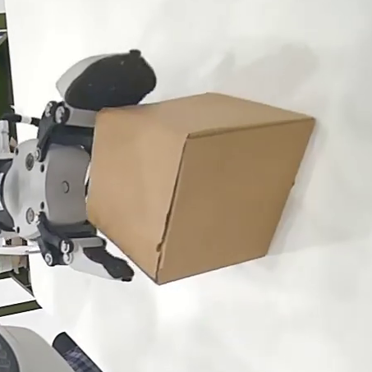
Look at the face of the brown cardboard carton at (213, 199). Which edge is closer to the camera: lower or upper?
Upper.

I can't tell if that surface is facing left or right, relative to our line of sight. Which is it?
Right.

